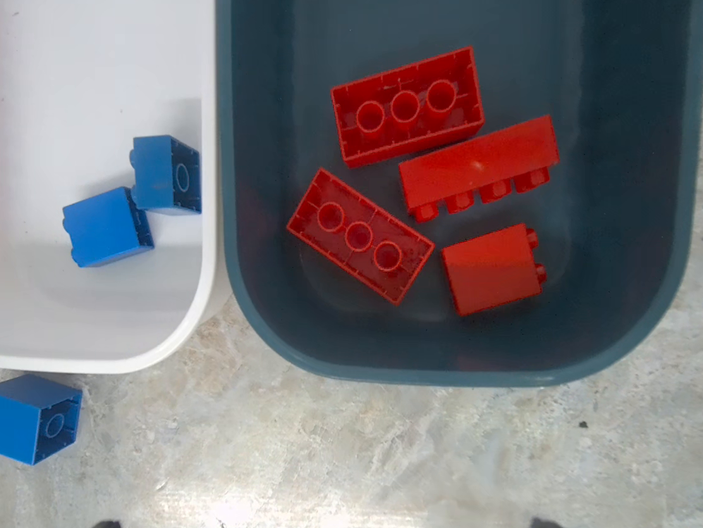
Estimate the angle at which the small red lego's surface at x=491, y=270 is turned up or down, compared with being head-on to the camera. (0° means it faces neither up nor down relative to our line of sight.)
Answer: Down by 1°
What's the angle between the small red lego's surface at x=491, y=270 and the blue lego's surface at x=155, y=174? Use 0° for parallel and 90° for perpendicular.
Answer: 1°
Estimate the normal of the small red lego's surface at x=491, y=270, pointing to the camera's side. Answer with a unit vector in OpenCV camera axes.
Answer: x=-0.10, y=0.00, z=-1.00
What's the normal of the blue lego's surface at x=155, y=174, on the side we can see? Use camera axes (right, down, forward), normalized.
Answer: x=-0.08, y=0.01, z=-1.00
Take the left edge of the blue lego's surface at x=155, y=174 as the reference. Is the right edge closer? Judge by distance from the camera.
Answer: Yep
